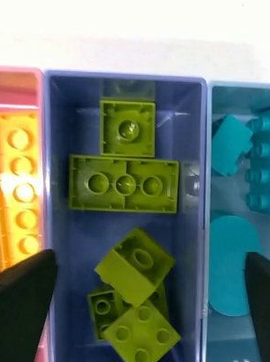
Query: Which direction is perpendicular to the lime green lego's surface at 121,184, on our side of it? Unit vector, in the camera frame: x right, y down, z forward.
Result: x=0.04, y=-0.03, z=-1.00
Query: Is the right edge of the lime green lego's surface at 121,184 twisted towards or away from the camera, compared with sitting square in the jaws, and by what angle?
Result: 7° away from the camera
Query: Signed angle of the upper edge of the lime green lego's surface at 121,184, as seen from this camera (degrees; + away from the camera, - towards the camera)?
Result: 1
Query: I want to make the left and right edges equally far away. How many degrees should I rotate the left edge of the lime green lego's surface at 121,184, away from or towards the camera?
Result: 0°
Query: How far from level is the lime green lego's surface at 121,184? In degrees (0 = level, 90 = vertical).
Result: 3°
